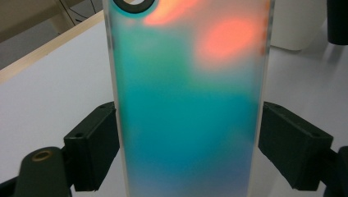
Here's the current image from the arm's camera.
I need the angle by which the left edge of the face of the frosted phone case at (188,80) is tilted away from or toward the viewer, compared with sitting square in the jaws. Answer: away by 1 degree
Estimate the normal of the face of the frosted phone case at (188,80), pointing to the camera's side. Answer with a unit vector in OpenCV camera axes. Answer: x=-0.02, y=0.14, z=-0.99
